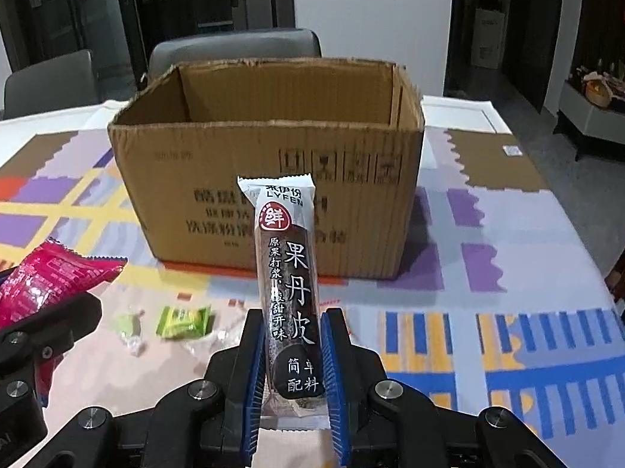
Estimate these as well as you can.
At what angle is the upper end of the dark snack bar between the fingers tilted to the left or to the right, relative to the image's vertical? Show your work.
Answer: Ends: upper (282, 174); lower (297, 399)
Result: 4 degrees to the left
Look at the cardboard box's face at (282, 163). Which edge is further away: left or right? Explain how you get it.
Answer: Normal (right, down, forward): (-0.11, 0.70, -0.71)
Result: The left edge
